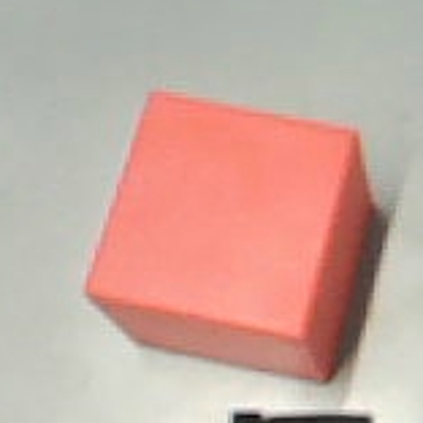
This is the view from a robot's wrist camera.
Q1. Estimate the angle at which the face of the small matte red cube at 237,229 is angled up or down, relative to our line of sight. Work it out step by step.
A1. Normal (right, down, forward): x=-0.15, y=-0.32, z=-0.94
Result: Up by 18 degrees

